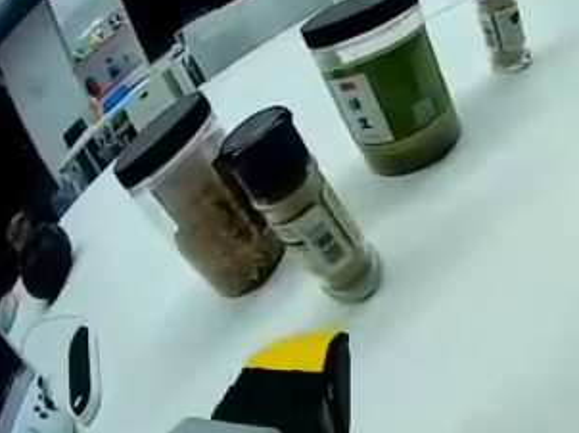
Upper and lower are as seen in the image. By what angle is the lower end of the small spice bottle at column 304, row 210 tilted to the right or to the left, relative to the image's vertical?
to the right by 36°
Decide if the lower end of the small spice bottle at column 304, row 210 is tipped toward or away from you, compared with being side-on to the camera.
away from me
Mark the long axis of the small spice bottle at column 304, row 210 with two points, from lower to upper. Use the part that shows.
column 370, row 294 and column 246, row 120
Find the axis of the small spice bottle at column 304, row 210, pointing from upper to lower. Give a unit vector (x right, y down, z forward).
[0.54, 0.69, 0.48]
